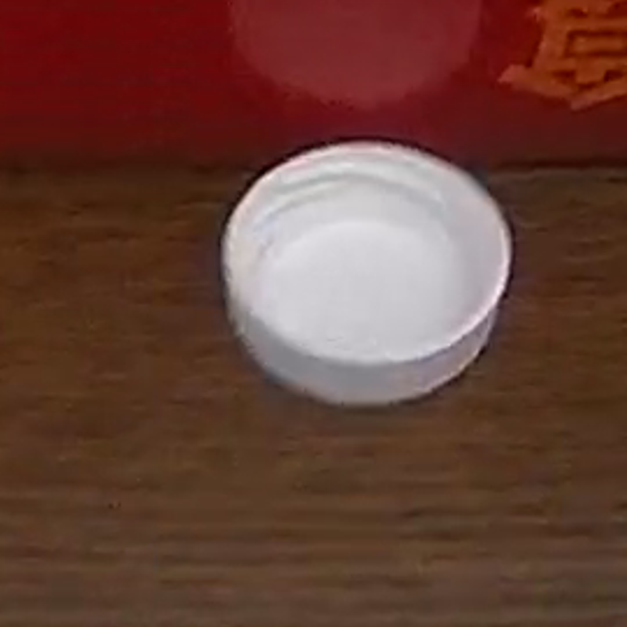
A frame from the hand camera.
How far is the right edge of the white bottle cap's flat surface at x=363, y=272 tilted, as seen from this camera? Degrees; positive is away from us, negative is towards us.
3
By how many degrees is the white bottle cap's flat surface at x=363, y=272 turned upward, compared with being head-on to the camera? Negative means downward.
35
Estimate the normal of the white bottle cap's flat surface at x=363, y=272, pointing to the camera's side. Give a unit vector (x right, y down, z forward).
(0.02, -0.55, -0.83)
